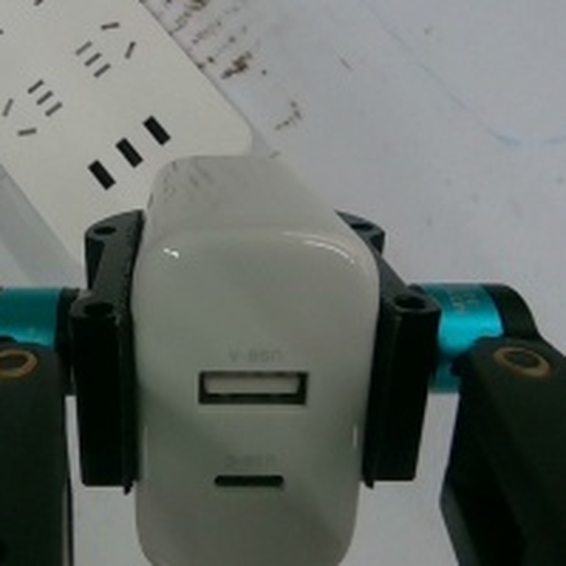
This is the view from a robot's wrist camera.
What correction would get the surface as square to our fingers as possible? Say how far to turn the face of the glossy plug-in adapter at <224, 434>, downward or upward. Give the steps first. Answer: Normal (right, down, forward): x=0.17, y=0.37, z=-0.91
Fingers: x=-0.18, y=-0.39, z=0.90
Result: turn it 1° down
